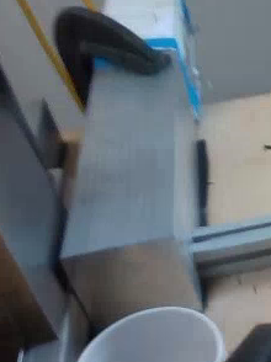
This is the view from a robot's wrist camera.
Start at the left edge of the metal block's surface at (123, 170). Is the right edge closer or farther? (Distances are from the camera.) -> Closer
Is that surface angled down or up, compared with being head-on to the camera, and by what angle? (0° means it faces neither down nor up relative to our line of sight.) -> Up by 56°
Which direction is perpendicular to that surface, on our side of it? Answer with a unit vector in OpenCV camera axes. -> [-0.27, -0.79, -0.55]
